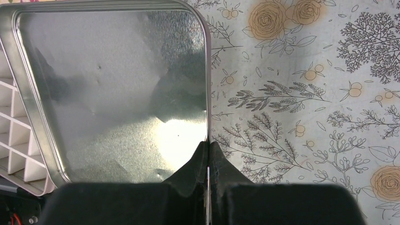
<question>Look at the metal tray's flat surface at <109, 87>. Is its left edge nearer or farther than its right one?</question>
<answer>farther</answer>
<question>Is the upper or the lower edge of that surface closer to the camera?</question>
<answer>the upper edge</answer>
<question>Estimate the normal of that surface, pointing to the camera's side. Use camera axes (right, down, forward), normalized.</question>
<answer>[-0.29, 0.32, -0.90]</answer>
